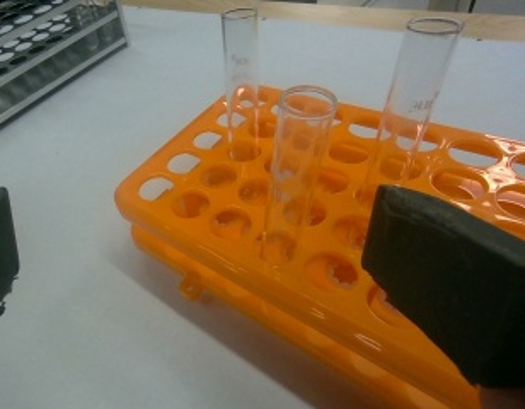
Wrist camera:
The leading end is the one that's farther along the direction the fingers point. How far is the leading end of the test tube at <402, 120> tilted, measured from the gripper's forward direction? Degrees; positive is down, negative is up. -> 61
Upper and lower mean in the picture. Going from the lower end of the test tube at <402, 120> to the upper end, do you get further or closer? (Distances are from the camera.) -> closer
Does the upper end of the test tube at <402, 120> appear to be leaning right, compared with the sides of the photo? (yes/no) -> yes
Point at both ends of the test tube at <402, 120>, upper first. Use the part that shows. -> <439, 17> and <372, 208>
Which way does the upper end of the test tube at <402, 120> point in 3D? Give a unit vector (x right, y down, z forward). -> (0.02, -0.68, -0.73)
